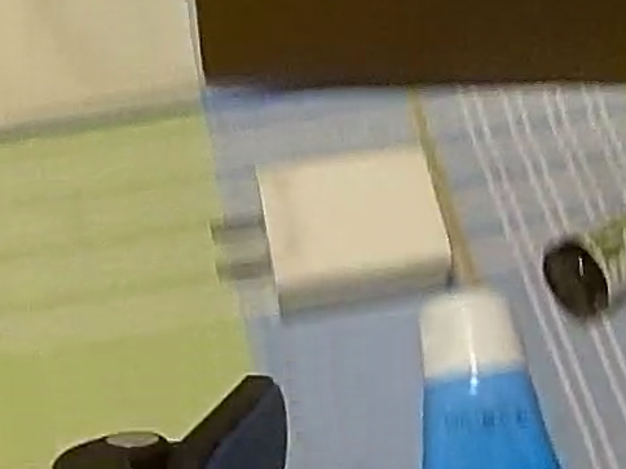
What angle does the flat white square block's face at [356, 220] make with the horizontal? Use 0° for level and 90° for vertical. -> 1°
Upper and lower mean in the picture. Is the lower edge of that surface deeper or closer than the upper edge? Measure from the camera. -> closer
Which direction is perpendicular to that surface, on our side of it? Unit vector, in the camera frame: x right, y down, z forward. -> [0.02, -0.44, -0.90]
